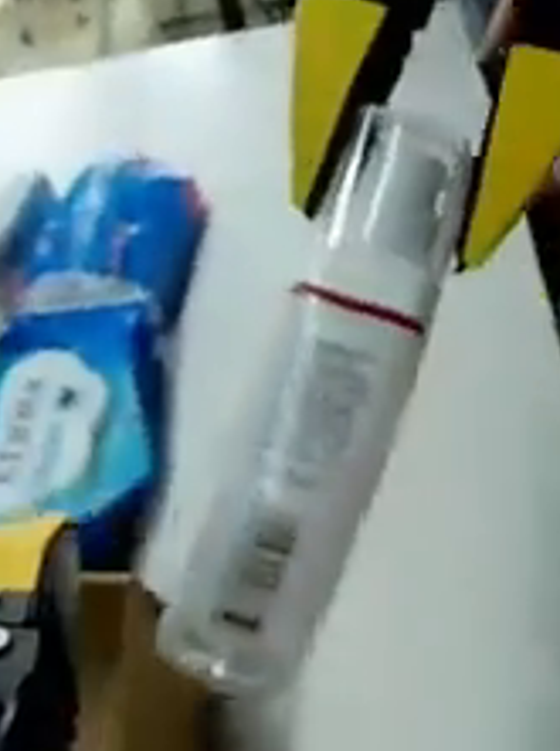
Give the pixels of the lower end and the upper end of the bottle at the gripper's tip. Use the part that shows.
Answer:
(x=219, y=691) and (x=429, y=122)
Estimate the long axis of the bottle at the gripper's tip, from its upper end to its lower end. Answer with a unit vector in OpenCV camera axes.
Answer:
[-0.35, 0.94, -0.03]
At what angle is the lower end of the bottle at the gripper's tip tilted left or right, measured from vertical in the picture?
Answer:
20 degrees left.
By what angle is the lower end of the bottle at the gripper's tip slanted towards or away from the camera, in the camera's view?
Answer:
1 degree towards the camera.
